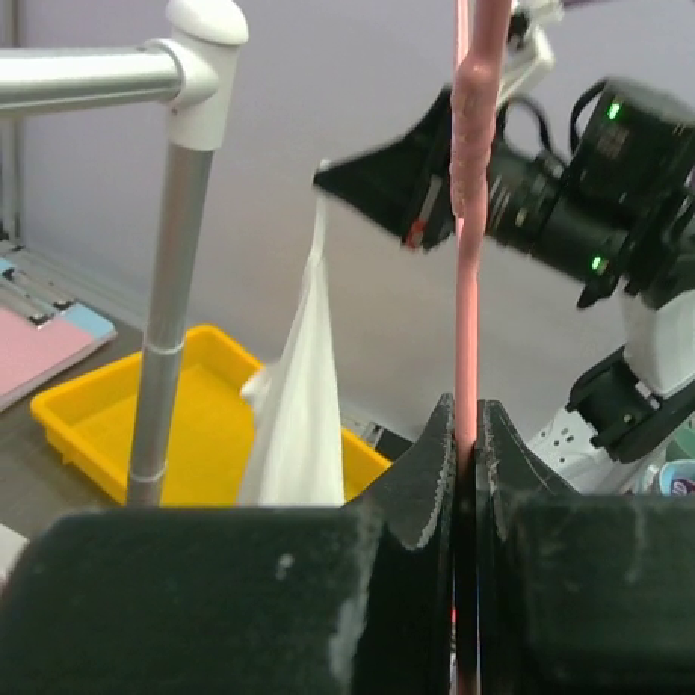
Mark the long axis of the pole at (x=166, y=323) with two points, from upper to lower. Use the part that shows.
(x=189, y=146) and (x=144, y=505)
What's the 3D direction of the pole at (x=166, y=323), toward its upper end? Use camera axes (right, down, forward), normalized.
[0.26, -0.72, -0.64]
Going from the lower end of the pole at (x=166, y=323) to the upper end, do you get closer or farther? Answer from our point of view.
Closer
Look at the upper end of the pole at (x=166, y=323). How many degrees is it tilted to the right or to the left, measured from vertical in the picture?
7 degrees right
